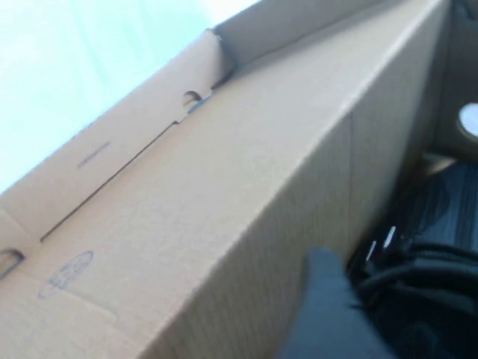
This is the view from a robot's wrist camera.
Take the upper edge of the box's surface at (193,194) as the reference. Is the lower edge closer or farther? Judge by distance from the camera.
Closer.
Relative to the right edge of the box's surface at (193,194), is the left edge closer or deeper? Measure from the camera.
Deeper.
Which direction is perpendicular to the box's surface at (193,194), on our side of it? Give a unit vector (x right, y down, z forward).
[-0.52, -0.77, -0.36]
